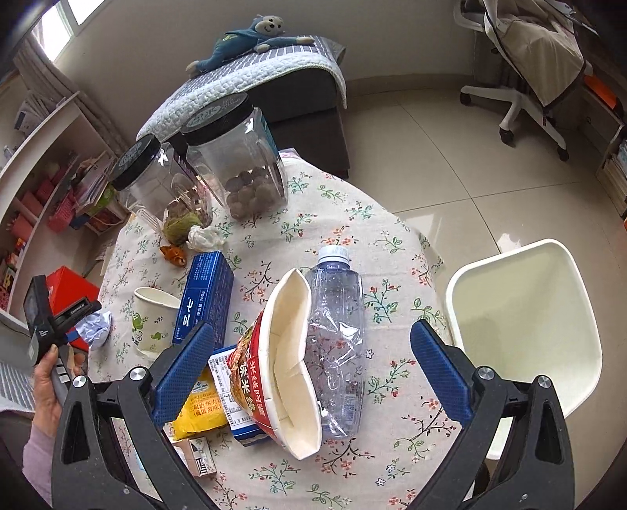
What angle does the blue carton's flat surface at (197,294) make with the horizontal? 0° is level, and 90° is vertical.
1 degree

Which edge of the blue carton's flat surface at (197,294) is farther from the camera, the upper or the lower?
upper

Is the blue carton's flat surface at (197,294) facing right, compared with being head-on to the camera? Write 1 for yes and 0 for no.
0

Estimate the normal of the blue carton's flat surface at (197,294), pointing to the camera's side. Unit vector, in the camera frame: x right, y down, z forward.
(-0.23, -0.49, -0.84)

